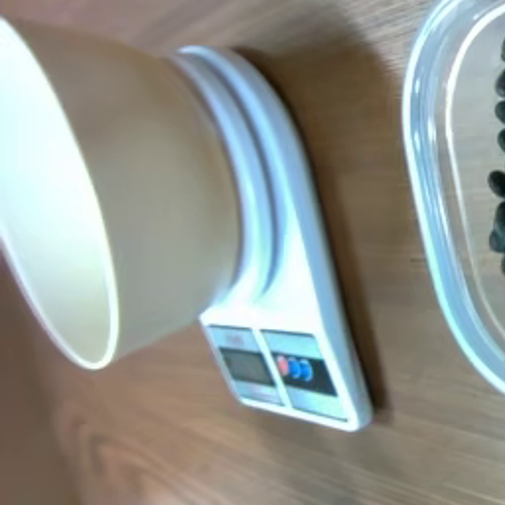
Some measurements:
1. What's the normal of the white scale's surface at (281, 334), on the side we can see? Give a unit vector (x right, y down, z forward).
x=-0.86, y=0.34, z=-0.40
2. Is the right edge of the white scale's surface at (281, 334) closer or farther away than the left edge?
Closer.
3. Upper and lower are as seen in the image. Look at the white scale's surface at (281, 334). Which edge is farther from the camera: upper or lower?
Lower.
